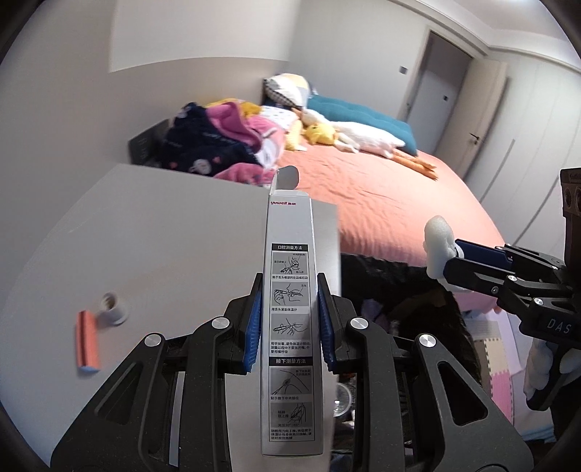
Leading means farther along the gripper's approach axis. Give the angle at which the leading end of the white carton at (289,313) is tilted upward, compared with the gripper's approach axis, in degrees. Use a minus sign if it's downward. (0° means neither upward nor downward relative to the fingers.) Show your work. Ends: upper (290,166); lower (289,455)
Axis, lower to upper (right, down, forward): [0.00, -0.83, 0.56]
Fingers: [-0.01, -0.28, 0.96]
Result: 40
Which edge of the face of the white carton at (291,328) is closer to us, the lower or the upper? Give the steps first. Normal (right, down, forward): [0.08, -0.56, -0.82]
Result: Lower.
